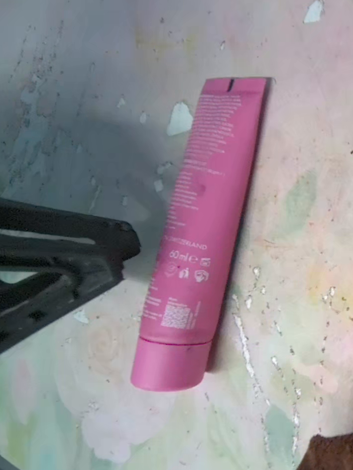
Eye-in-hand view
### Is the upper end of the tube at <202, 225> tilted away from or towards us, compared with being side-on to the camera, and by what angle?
Towards by 1°

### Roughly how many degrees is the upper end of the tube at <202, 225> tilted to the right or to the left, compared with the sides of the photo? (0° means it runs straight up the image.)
Right by 13°

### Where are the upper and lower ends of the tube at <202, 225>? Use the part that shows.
<240, 66> and <163, 390>

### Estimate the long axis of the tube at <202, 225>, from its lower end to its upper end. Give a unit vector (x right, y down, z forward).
(0.22, -0.98, -0.04)

